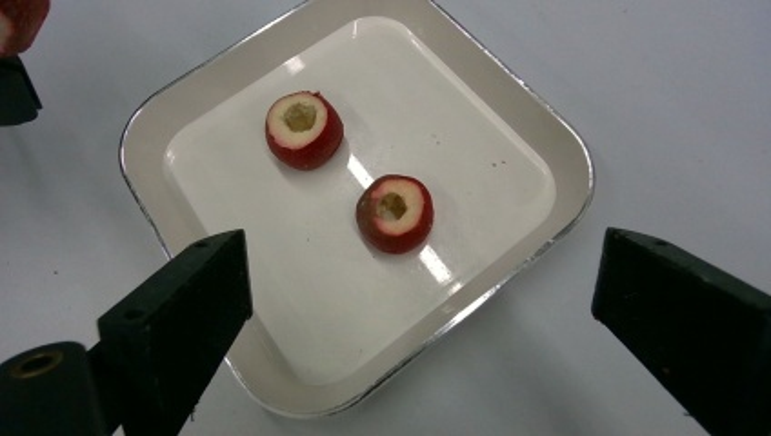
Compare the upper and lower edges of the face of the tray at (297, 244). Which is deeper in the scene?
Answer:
Upper
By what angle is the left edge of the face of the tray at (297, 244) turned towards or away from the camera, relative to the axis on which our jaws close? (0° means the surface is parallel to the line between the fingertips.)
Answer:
Away by 4°
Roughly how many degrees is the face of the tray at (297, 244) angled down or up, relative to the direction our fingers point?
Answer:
Up by 37°
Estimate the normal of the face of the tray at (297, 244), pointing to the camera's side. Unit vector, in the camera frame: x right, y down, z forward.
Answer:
x=-0.06, y=-0.33, z=-0.94
